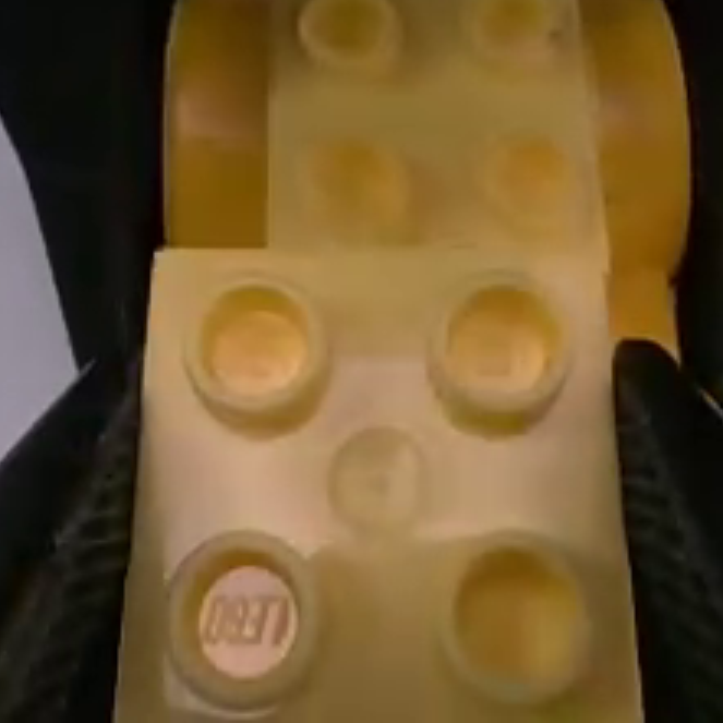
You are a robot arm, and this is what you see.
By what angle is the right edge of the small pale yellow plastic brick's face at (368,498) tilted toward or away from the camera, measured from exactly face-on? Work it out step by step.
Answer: Normal (right, down, forward): x=0.03, y=-0.25, z=-0.97
Result: 2 degrees away
